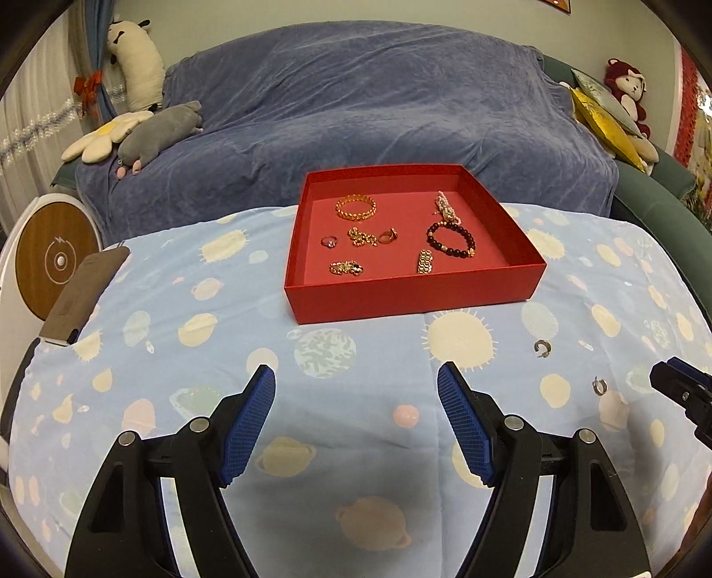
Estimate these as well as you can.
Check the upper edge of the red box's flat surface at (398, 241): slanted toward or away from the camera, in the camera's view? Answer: away from the camera
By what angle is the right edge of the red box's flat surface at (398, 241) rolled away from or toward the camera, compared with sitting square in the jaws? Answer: 5° toward the camera
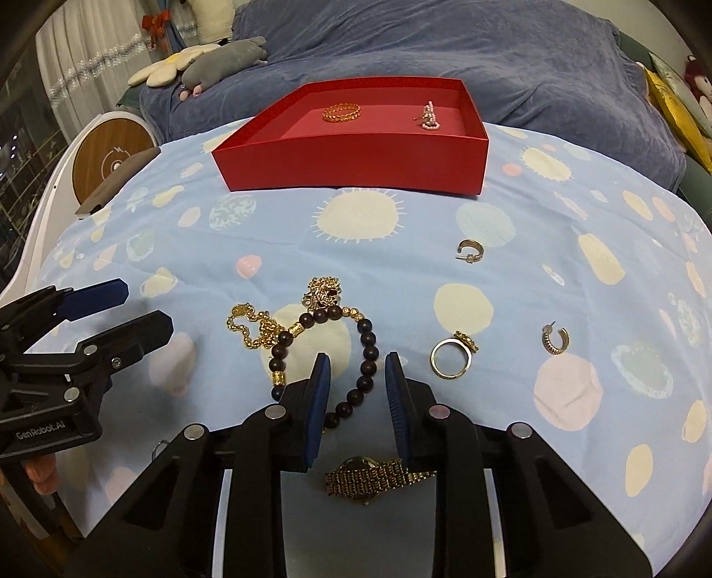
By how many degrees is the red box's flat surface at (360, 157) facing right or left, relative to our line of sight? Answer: 15° left
